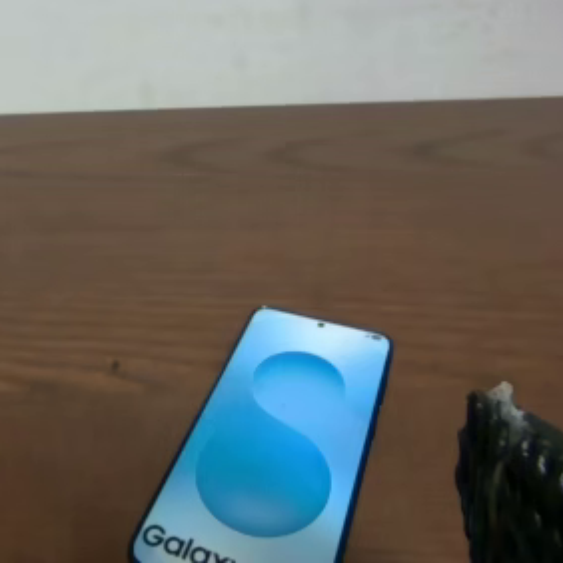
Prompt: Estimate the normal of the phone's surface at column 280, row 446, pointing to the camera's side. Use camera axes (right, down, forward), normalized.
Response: x=0.03, y=-0.79, z=-0.61

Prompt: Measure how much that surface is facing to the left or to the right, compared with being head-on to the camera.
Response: Right by 3°

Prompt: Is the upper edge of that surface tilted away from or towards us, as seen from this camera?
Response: Away

